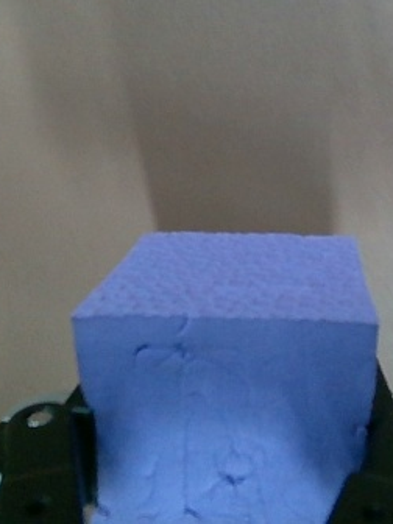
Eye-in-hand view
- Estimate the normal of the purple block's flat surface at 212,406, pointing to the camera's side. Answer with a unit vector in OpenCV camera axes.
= x=-0.18, y=0.31, z=-0.93
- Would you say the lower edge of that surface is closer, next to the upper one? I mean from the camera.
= No.
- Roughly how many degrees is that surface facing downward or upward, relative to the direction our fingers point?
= Downward by 4 degrees.
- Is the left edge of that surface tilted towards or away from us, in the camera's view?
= Away from us.
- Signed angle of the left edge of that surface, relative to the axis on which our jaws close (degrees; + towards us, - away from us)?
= -3
